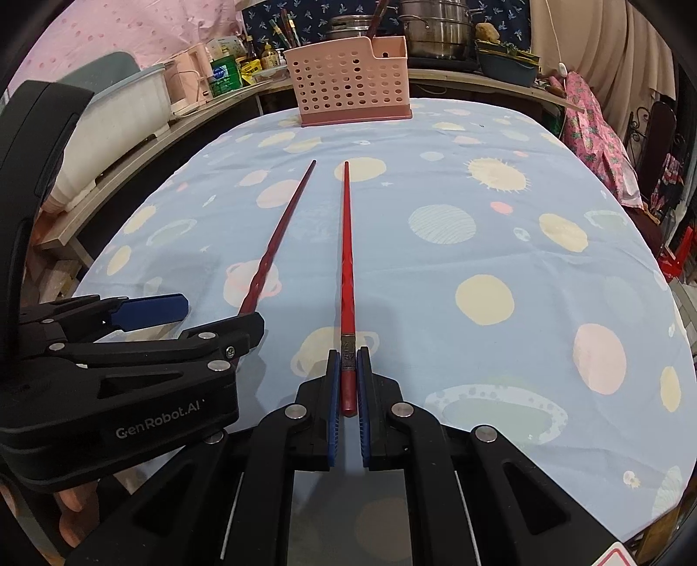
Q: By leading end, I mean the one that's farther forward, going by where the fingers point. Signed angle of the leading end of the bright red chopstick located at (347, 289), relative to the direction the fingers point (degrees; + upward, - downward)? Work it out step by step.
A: Ends: upper (346, 161); lower (348, 416)
Axis, lower to upper (right, down, forward): x=-0.01, y=-0.74, z=0.67
Fingers: x=0.00, y=-0.22, z=0.98
Result: 35
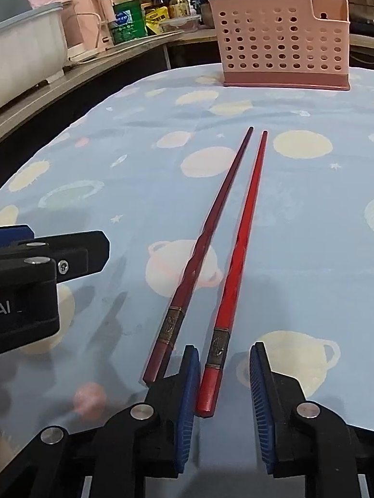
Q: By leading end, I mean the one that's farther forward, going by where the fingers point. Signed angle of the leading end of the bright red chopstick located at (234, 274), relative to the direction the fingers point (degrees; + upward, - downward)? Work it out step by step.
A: Ends: upper (265, 131); lower (202, 417)
Axis, lower to upper (right, down, forward): x=0.27, y=-0.73, z=0.63
Fingers: x=0.12, y=-0.15, z=0.98
Result: 39
